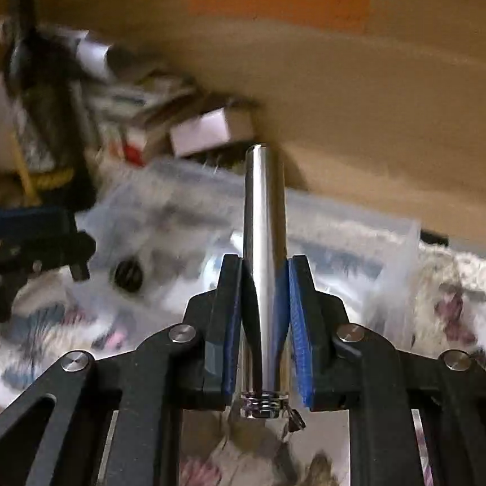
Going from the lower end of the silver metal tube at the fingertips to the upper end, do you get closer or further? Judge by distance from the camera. Further
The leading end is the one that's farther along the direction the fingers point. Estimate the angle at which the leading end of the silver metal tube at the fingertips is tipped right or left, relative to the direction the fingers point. 0°
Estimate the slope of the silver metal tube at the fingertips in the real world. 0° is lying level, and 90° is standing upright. 15°
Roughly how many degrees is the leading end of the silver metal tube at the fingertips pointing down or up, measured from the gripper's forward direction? Up by 35°
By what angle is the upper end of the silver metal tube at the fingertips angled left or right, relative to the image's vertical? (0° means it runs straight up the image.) 0°
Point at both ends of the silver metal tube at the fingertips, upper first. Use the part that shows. <265, 145> and <265, 418>
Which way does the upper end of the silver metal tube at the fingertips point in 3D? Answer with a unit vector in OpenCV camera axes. [0.04, -0.87, 0.50]
